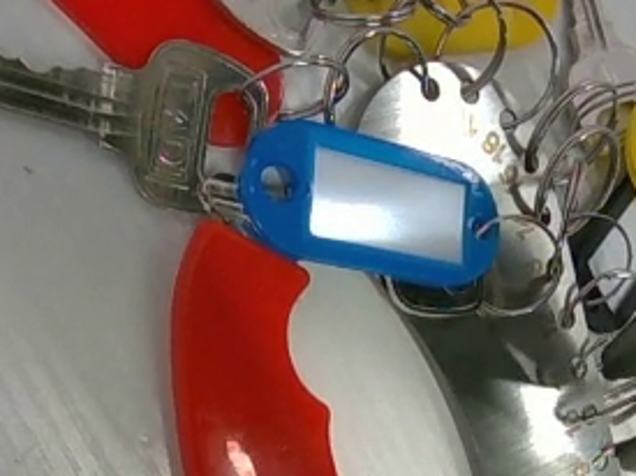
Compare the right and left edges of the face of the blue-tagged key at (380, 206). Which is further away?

Right

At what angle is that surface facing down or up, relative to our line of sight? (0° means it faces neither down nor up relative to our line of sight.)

13 degrees up

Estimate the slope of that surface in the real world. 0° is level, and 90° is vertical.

1 degree

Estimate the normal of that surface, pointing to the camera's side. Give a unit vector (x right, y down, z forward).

x=0.46, y=-0.17, z=-0.87

